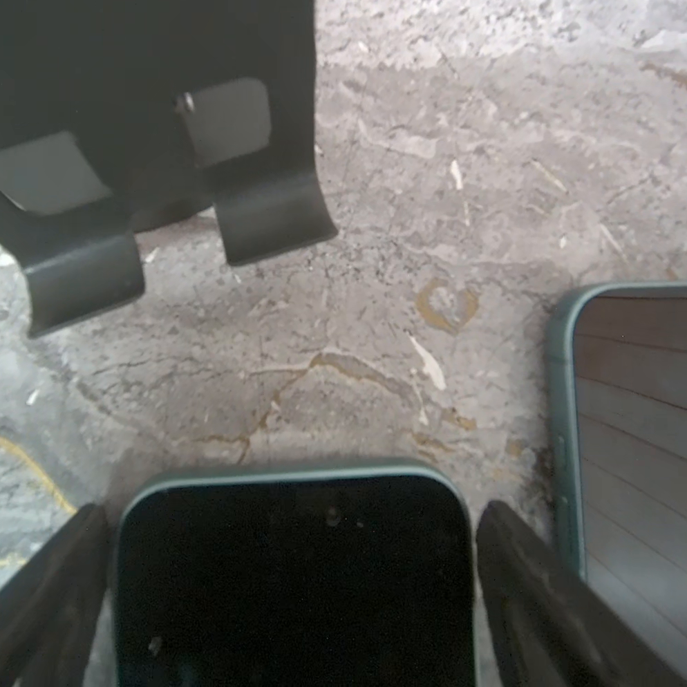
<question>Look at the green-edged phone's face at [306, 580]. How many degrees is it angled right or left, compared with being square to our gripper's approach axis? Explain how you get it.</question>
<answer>Normal (right, down, forward): (0.17, 0.11, -0.98)
Fingers: (-0.10, -0.59, 0.80)
Result: right by 3 degrees</answer>
